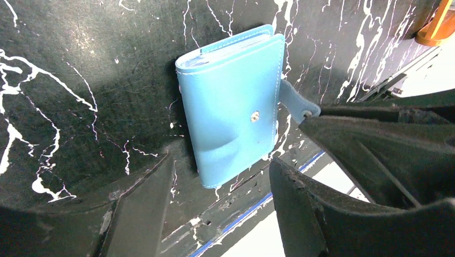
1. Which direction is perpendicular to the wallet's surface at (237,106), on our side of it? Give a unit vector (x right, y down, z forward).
(0.58, 0.51, -0.63)
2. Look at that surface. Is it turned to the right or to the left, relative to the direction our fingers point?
Right.
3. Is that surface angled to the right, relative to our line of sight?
Yes.
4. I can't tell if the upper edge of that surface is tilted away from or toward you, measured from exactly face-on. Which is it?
Toward.
